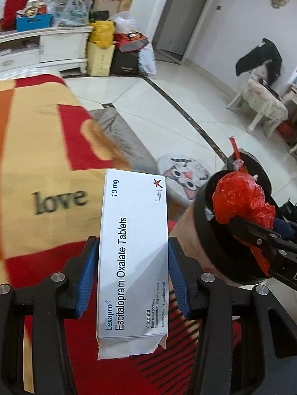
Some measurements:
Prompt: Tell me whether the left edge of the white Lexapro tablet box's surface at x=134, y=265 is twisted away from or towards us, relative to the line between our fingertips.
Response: towards

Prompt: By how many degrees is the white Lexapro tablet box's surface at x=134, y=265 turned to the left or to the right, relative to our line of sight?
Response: right by 13°

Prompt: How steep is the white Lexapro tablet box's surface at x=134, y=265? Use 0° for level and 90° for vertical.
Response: 11°

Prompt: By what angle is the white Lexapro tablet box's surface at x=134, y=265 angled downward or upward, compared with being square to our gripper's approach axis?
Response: up by 38°

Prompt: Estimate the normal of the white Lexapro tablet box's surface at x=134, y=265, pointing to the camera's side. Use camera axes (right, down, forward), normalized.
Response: [0.29, -0.38, -0.88]

